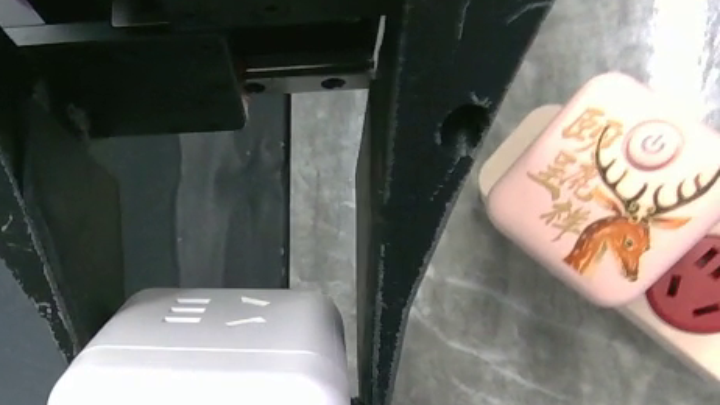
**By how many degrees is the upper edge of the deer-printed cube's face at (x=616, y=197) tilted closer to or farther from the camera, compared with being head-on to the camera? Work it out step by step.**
Normal (right, down, forward): (-0.29, -0.14, -0.95)
Result: 8 deg farther from the camera

